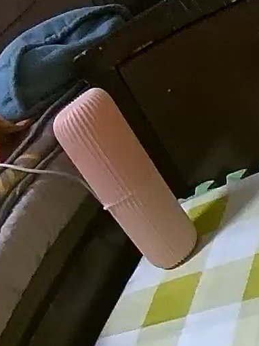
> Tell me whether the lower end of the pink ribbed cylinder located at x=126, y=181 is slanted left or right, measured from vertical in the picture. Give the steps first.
Ends: lower x=185, y=259; upper x=71, y=102
Result: right
